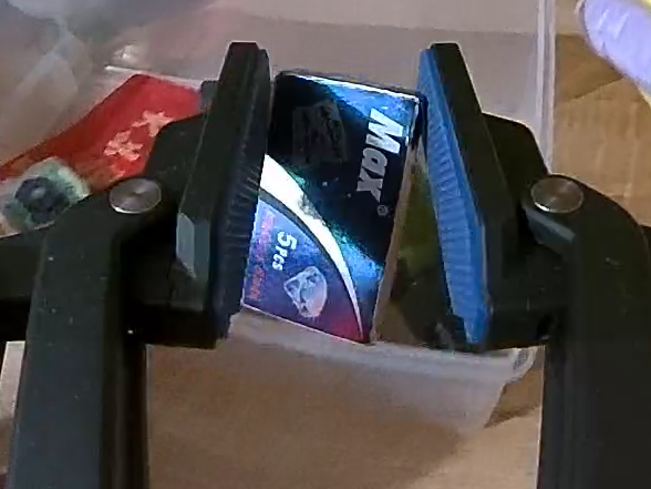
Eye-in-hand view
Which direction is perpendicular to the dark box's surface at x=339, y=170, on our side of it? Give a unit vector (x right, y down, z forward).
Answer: x=-0.28, y=0.13, z=-0.95
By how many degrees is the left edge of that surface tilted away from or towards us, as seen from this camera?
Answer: 15 degrees away
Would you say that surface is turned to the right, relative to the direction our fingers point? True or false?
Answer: false
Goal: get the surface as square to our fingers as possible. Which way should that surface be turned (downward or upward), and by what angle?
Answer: turn it 36 degrees down
